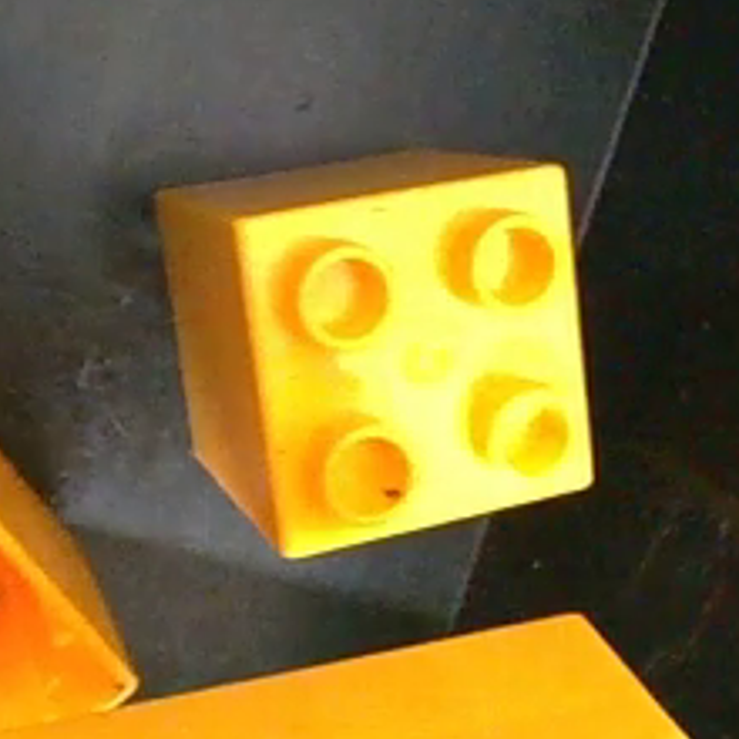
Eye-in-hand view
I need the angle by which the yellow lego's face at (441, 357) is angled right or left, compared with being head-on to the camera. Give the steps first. Normal (right, down, forward): [0.31, 0.14, -0.94]
Result: 22° right
